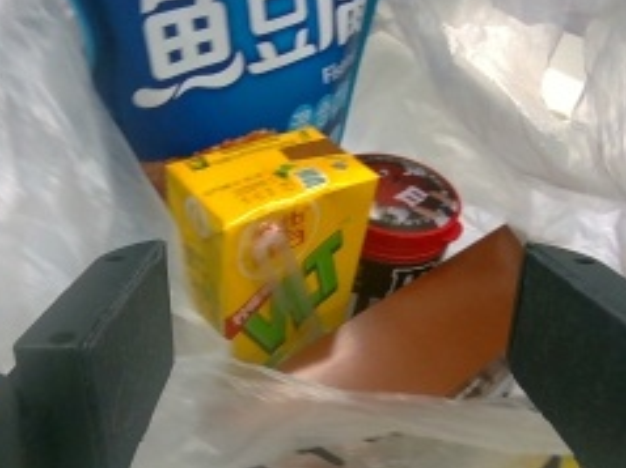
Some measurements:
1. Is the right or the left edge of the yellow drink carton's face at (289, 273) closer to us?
Left.
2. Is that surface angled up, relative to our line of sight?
Nope.
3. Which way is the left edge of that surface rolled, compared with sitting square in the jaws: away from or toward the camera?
Toward.
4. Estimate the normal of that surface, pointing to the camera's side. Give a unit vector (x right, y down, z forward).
[0.61, 0.53, -0.59]
